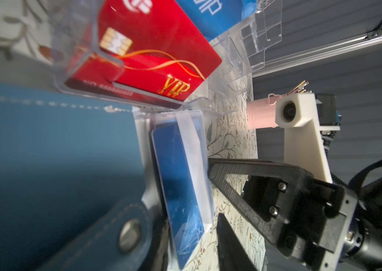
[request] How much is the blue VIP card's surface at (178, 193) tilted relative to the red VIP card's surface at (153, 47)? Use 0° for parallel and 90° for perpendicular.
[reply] 63°
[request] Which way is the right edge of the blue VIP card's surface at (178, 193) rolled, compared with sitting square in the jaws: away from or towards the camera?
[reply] away
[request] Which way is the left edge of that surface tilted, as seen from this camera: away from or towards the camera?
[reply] towards
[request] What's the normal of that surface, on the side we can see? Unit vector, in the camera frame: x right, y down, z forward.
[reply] [0.58, -0.05, -0.81]
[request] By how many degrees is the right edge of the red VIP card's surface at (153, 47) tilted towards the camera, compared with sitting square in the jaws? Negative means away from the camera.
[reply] -30
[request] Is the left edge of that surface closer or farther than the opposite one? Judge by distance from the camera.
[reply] closer
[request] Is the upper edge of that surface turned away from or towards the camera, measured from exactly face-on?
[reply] towards
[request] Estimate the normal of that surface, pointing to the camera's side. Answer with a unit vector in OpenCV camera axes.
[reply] [0.50, 0.83, -0.26]
